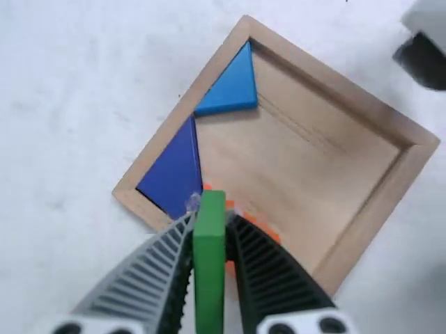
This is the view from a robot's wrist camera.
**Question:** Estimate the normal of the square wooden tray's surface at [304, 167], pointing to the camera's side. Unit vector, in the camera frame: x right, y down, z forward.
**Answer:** x=-0.12, y=-0.15, z=-0.98

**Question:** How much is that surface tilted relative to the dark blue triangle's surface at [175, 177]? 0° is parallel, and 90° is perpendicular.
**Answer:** 3 degrees

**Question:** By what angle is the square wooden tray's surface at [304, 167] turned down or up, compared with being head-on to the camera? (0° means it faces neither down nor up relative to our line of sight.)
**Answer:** up by 9 degrees

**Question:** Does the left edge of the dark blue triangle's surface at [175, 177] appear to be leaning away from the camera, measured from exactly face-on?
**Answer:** yes

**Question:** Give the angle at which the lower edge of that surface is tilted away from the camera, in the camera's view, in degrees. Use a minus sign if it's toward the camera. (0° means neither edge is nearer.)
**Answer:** -5

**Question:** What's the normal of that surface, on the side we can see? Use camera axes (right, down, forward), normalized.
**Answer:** x=-0.07, y=-0.12, z=-0.99

